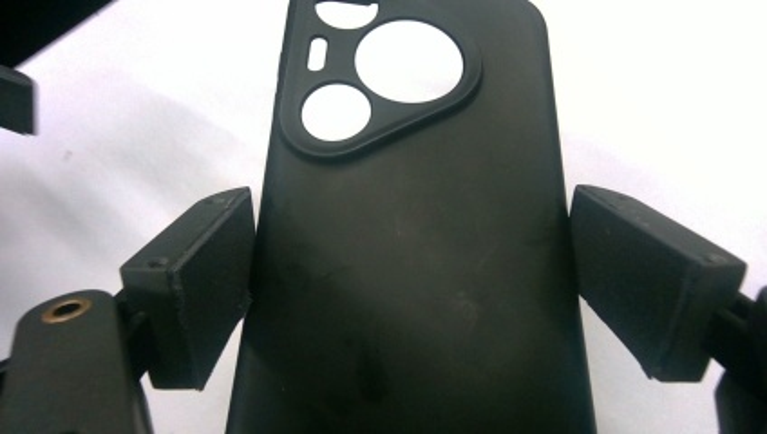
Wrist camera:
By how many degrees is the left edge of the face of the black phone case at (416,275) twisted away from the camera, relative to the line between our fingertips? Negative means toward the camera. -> 3
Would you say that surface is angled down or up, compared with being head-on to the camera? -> Up
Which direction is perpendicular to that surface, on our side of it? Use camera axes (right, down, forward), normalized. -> (-0.04, -0.35, -0.94)
